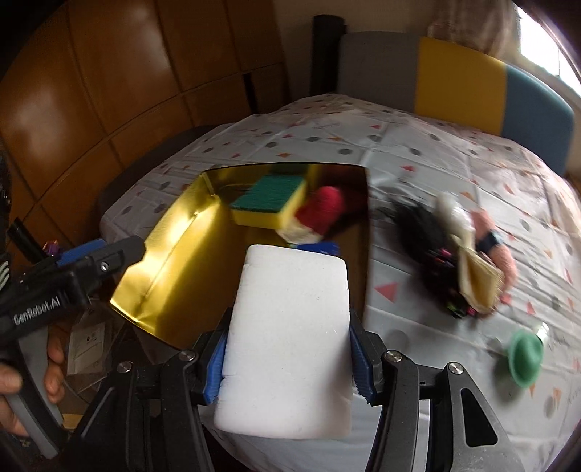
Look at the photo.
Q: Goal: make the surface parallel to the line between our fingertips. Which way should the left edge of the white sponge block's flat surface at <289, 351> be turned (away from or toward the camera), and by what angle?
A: turn it 7° away from the camera
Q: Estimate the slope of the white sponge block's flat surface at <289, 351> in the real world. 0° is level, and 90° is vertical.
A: 16°
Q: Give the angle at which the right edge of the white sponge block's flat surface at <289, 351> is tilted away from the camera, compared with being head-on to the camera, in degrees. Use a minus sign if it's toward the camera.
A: 7
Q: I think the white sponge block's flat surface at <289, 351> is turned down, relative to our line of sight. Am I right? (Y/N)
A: N
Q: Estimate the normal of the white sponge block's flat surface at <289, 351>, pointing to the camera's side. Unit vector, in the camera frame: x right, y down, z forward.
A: (0.12, -0.68, -0.72)
